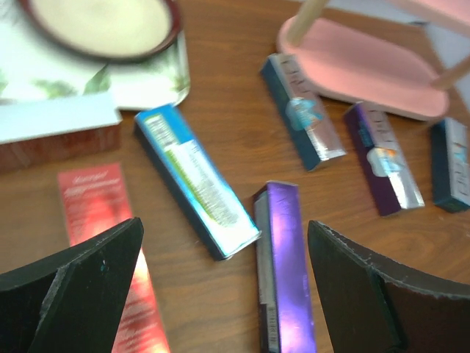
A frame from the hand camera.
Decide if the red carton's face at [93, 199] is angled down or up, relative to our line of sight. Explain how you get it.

Normal (right, down, forward): [0.33, -0.39, -0.86]
Result: up

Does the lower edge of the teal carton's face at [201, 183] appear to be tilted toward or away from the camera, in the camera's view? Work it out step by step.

Normal (right, down, forward): [0.34, -0.39, -0.86]
Result: toward

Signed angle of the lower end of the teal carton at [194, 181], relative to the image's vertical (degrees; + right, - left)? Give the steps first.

Ends: lower [238, 252]; upper [148, 108]
Result: 32

